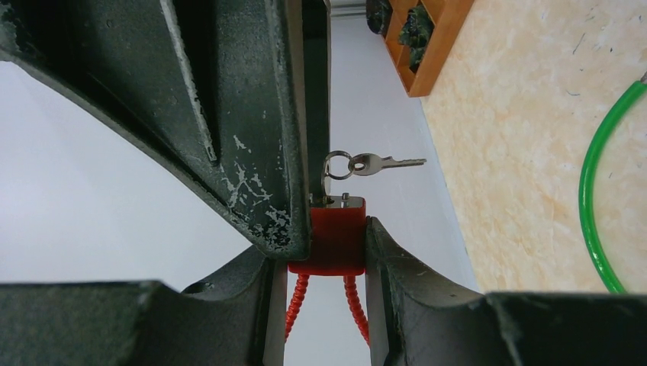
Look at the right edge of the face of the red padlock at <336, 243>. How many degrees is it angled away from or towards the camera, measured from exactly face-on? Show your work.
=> Normal (right, down, forward): (-0.06, 0.15, -0.99)
Result: Towards by 1 degree.
